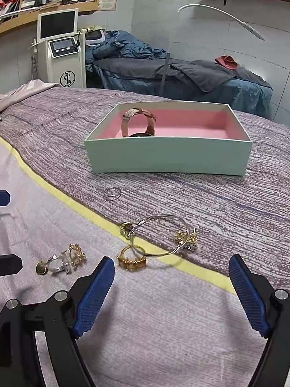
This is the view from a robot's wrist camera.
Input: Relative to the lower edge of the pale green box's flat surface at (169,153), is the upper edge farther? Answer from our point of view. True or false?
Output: False.
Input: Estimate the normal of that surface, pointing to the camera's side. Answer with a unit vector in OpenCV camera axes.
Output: x=-0.15, y=0.68, z=-0.72
